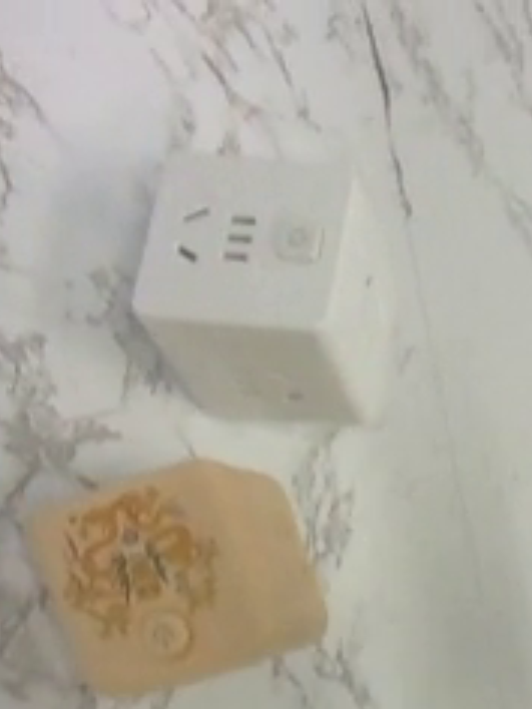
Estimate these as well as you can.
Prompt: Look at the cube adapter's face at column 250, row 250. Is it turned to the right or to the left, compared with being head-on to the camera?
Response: left

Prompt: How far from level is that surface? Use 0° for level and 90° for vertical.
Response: 44 deg

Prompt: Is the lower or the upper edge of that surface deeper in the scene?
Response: the upper edge

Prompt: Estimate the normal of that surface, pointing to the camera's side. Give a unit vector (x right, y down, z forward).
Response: (-0.31, -0.52, -0.80)

